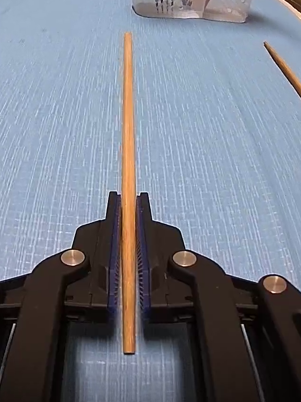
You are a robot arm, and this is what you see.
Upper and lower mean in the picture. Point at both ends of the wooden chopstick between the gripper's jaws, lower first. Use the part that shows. (129, 353) and (127, 32)
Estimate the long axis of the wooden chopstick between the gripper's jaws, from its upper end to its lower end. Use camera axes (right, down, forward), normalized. (0.05, 0.84, -0.54)
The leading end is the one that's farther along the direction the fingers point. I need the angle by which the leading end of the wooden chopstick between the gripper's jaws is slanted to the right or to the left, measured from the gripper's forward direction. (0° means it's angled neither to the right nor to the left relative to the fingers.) 0°
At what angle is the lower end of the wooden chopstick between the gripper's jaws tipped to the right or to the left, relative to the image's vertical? 0°
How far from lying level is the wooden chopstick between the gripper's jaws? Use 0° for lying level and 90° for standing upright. 0°
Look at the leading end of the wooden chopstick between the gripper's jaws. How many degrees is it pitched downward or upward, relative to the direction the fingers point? Up by 28°
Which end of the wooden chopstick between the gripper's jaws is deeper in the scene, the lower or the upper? Upper
